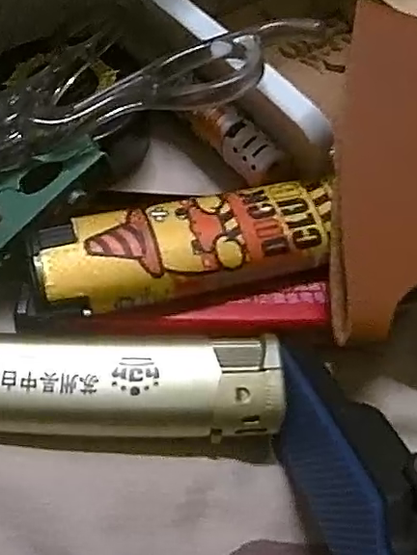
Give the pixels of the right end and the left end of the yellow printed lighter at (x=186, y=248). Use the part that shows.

(x=340, y=217) and (x=32, y=276)

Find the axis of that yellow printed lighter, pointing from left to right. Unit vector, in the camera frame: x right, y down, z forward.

x=0.94, y=-0.19, z=0.28

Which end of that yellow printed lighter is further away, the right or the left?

The right end.

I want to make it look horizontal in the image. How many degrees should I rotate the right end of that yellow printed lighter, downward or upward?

Turn it downward by 11 deg.

